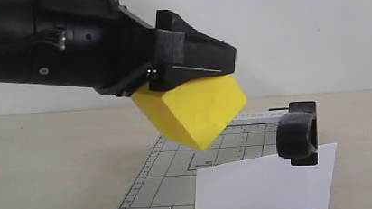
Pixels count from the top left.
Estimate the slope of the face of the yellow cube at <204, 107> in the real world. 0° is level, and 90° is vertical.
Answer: 80°.
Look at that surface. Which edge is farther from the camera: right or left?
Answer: Right.
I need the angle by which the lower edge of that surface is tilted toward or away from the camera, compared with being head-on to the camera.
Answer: Away by 2°.
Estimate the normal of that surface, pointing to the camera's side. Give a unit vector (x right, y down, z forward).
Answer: [0.59, 0.03, -0.81]
